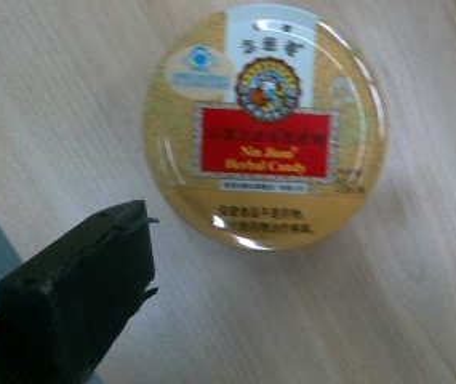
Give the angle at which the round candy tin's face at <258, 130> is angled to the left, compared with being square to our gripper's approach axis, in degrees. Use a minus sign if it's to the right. -3
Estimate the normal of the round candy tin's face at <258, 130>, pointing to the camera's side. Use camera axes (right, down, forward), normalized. x=-0.13, y=0.12, z=-0.98
